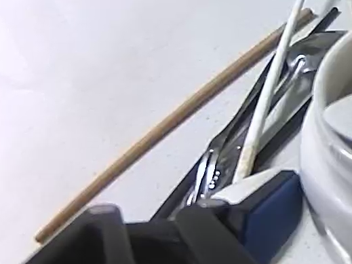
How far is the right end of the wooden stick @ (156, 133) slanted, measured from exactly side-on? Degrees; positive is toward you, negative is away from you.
-6
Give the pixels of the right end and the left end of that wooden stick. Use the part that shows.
(285, 30) and (37, 242)
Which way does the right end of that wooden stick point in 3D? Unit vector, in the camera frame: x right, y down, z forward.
[0.77, -0.63, 0.12]
